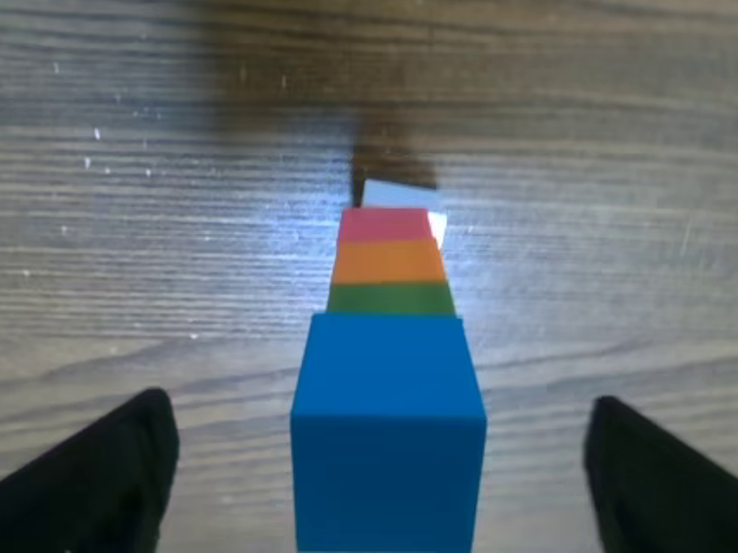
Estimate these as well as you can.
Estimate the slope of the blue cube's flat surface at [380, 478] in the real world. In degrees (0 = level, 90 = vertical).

5°.

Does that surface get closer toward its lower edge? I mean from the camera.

Nope.

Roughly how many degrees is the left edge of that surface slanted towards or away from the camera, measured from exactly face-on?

4° away.

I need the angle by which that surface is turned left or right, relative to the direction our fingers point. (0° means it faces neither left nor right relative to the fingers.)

2° left.

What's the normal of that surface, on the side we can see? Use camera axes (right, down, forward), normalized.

[-0.07, 0.34, -0.94]

